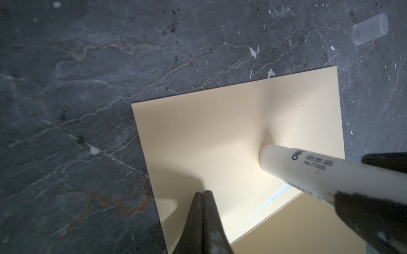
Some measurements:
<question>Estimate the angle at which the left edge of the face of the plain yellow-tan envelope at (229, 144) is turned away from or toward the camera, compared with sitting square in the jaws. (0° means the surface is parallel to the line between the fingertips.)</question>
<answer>23 degrees toward the camera</answer>
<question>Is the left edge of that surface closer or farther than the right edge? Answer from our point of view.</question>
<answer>closer</answer>
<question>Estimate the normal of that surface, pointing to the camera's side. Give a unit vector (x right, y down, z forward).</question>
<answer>(0.40, 0.03, -0.91)</answer>
